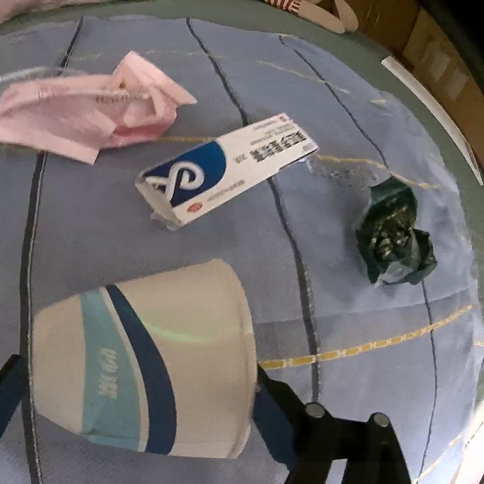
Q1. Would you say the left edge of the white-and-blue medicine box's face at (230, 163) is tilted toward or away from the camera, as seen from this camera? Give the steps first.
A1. Normal (right, down, forward): [0.33, -0.36, -0.88]
Result: toward the camera

